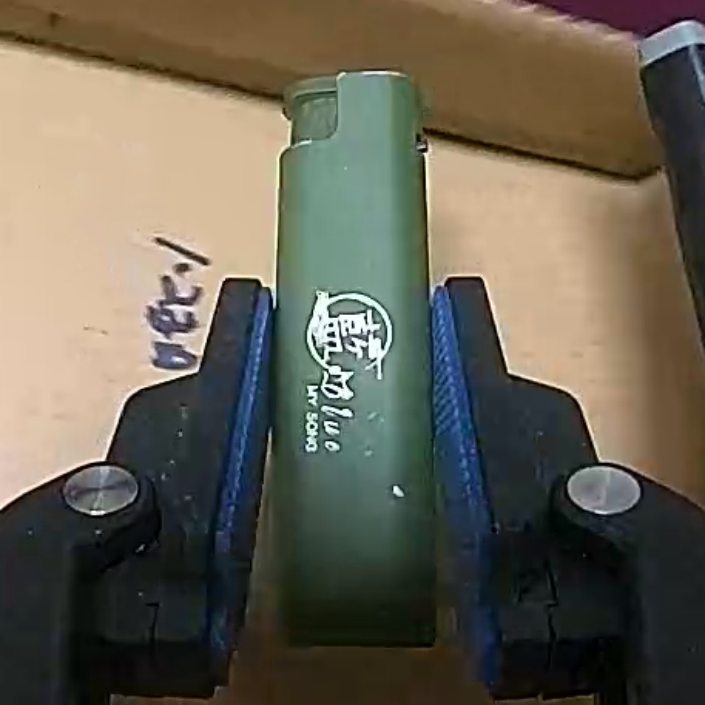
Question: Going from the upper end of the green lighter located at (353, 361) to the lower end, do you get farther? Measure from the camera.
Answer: No.

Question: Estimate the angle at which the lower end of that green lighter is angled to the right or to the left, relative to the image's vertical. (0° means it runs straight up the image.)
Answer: 1° to the right.

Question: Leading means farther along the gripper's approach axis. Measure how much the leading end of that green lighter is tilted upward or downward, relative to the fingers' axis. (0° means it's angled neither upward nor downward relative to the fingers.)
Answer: 44° upward.

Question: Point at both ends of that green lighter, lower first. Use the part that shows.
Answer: (356, 649) and (349, 71)

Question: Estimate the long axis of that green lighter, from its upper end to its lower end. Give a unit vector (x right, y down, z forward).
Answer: [0.01, 0.97, -0.24]

